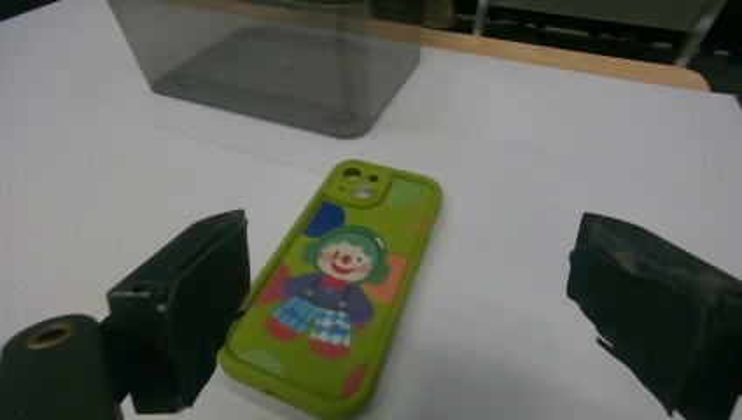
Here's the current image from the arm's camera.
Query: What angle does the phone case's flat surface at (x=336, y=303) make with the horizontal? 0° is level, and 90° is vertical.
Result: 0°
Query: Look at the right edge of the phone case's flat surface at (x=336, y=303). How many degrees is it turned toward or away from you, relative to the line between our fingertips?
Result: toward by 1°
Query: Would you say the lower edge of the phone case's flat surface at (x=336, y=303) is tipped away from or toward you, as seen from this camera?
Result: toward
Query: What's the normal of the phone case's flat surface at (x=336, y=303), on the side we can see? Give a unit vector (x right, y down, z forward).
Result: x=0.00, y=-0.69, z=-0.73
